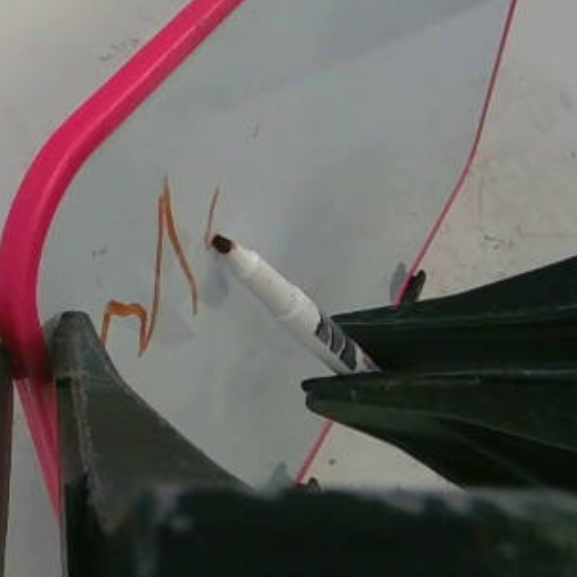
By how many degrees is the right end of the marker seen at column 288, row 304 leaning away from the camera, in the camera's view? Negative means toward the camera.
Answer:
42
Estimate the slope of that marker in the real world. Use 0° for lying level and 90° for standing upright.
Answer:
25°.
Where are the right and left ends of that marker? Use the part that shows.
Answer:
column 369, row 377 and column 212, row 236
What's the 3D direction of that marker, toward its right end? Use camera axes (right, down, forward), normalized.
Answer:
[0.55, 0.52, 0.65]
